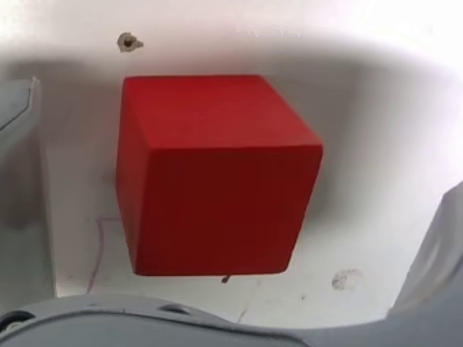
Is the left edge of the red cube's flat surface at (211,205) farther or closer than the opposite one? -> Closer
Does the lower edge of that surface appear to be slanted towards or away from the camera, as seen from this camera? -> Away from the camera
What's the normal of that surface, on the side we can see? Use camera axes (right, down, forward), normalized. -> x=0.30, y=0.52, z=-0.80
